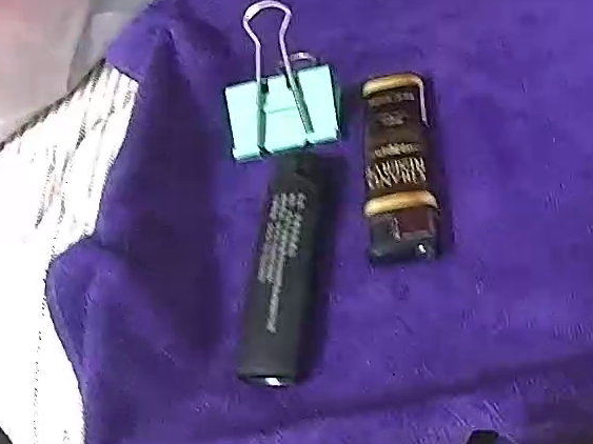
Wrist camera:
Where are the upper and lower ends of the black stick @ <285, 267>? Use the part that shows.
<307, 150> and <270, 386>
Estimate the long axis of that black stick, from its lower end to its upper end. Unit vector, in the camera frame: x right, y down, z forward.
[0.15, -0.83, 0.53]
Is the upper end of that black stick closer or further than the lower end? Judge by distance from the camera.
further
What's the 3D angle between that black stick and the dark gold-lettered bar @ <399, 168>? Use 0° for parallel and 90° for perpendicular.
10 degrees
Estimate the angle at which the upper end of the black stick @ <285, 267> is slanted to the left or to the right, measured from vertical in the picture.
right by 9 degrees
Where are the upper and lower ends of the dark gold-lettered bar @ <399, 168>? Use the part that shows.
<392, 74> and <410, 261>
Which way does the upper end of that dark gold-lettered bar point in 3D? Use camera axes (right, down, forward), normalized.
[-0.01, -0.80, 0.60]
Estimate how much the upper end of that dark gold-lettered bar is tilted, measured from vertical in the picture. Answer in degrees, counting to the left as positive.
6
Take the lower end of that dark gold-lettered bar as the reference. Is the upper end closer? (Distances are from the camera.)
no
